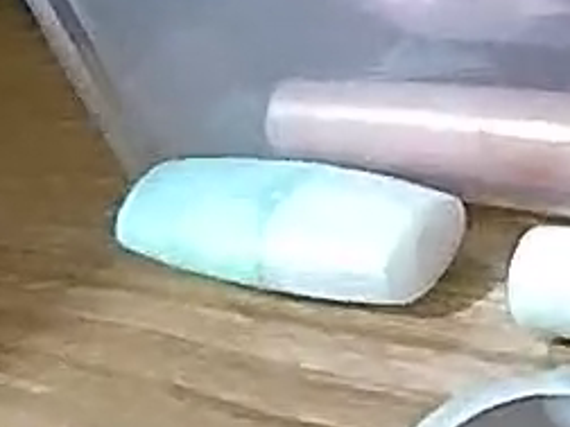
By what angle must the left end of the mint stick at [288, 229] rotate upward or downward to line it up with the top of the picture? Turn it downward by 9°
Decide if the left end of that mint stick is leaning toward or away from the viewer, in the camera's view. Away from the viewer
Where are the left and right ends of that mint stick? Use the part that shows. [115, 203] and [461, 257]
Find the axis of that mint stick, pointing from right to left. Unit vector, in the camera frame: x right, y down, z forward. [-0.71, -0.12, 0.69]
